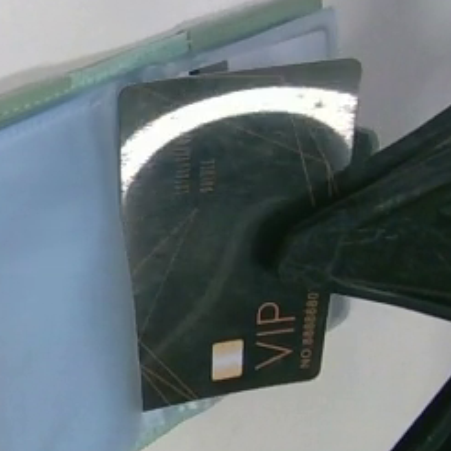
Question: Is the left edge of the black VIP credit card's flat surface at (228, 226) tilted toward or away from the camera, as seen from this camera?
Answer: Toward

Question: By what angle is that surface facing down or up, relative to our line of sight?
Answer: 12° down

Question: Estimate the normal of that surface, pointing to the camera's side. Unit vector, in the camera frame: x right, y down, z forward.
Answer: (0.51, 0.18, -0.84)

